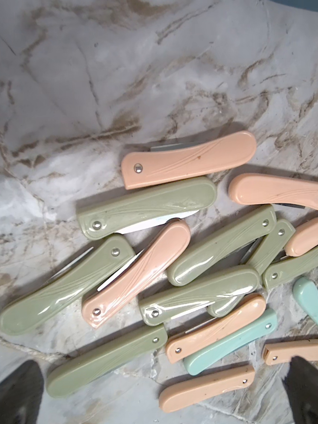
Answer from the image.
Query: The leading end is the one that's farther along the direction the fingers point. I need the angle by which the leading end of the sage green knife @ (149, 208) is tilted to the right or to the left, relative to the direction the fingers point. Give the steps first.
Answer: Ends: right (216, 188); left (80, 228)
Axis, left to right (right, down, forward): x=0.95, y=-0.26, z=0.18
Fingers: x=0.02, y=-0.39, z=0.92
Result: 73° right.
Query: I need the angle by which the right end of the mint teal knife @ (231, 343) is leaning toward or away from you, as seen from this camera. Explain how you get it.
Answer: Ends: right (278, 317); left (185, 368)
Axis, left to right (right, down, forward): x=0.92, y=-0.35, z=0.19
Result: 15° away.
